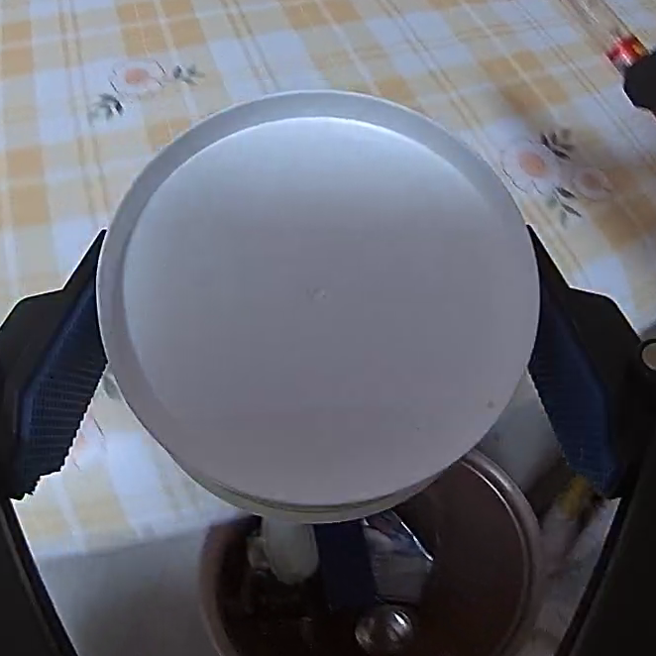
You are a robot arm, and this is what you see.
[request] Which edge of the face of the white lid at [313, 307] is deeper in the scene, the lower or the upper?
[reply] upper
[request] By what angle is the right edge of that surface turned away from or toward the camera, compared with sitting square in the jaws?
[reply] 1° toward
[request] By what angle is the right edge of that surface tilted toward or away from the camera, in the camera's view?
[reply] 0°
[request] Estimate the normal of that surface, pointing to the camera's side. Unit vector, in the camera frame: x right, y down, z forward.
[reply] (0.01, -0.29, -0.96)
